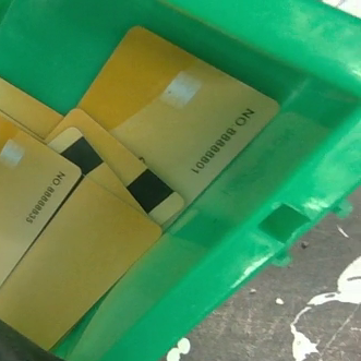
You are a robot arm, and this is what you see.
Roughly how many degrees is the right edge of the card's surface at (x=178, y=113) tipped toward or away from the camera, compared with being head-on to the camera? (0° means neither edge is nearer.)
away by 1 degree
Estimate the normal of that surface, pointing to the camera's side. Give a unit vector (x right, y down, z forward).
(0.03, 0.19, -0.98)
